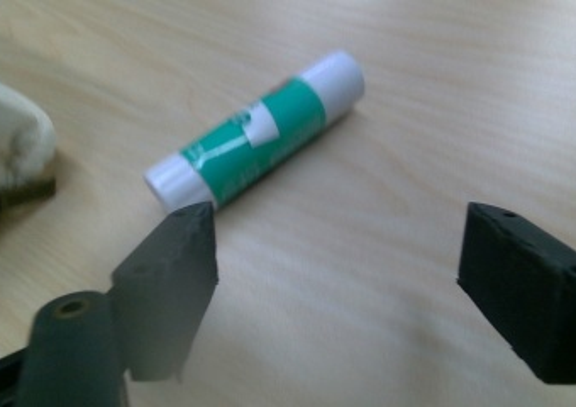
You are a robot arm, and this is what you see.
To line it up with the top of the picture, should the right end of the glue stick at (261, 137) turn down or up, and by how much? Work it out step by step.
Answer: Ends: right (359, 68); left (162, 205)
Result: turn it 35° down
